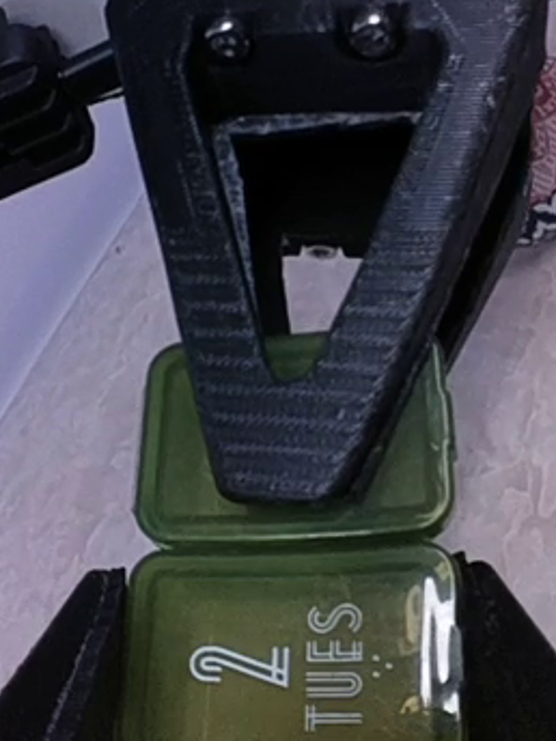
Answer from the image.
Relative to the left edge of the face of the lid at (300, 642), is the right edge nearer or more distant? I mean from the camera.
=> nearer
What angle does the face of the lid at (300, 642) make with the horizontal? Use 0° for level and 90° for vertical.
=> 30°
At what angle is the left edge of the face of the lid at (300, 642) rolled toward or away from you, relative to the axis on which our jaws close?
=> 11° away
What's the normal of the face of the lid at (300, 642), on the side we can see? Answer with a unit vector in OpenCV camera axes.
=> x=-0.21, y=-0.38, z=-0.90
